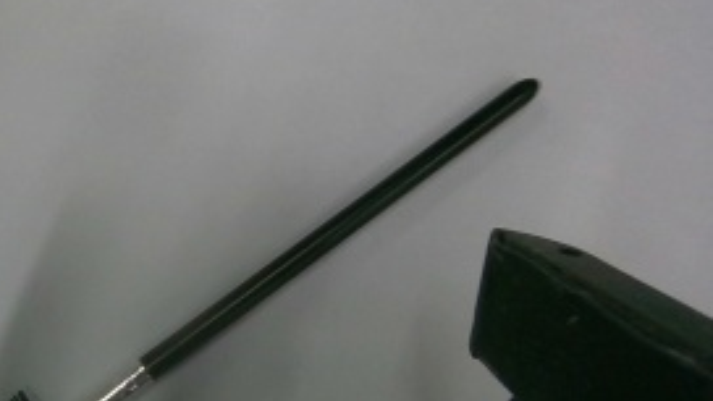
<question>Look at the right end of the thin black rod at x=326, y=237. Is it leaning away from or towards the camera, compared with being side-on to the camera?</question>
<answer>Away from the camera</answer>
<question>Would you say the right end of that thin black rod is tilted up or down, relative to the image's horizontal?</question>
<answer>Up</answer>
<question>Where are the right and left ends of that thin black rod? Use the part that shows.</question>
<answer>x=536, y=82 and x=146, y=369</answer>
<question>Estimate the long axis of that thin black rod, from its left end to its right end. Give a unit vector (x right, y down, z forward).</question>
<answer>x=0.74, y=-0.57, z=0.35</answer>
